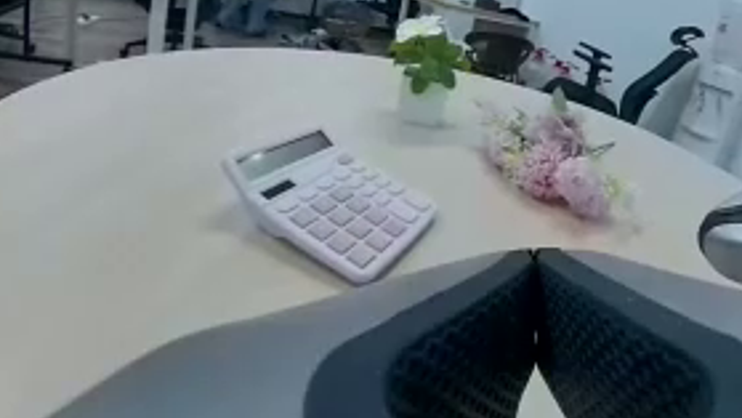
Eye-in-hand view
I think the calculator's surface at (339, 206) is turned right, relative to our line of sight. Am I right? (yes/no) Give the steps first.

Normal (right, down, forward): [0.22, -0.75, -0.62]
Result: yes

